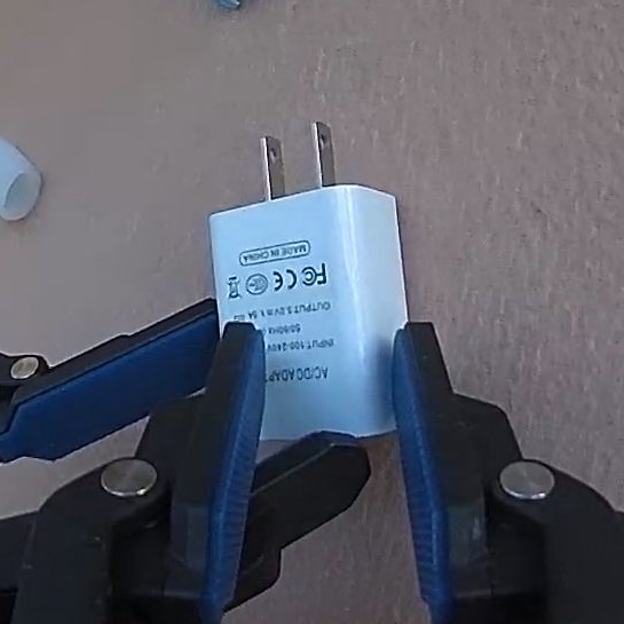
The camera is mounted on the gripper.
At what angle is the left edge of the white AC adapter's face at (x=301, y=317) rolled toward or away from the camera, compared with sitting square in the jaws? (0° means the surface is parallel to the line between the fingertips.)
away from the camera by 32°
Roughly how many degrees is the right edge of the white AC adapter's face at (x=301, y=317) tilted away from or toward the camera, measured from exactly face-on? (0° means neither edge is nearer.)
toward the camera by 33°
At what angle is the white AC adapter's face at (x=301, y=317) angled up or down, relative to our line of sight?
up by 2°
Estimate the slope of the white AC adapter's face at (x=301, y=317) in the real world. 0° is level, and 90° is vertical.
3°
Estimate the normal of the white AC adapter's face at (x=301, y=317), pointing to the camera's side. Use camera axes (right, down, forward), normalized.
x=-0.54, y=-0.03, z=-0.84
